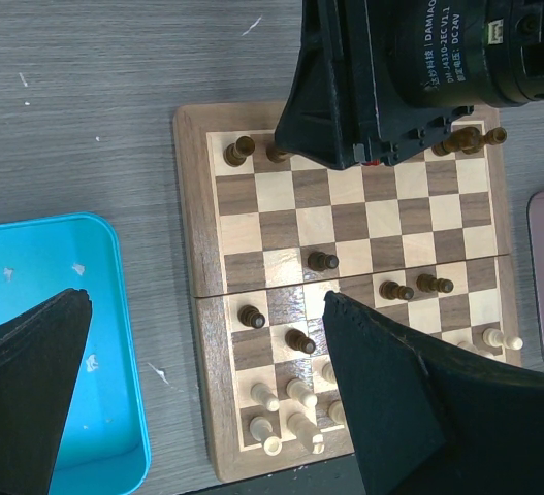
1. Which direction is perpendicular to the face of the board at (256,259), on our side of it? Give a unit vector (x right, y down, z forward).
[0.35, 0.00, -0.94]
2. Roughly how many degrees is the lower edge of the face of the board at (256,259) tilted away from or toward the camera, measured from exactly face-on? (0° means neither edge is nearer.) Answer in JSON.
{"direction": "away", "degrees": 1}
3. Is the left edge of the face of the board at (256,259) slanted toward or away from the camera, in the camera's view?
Toward.
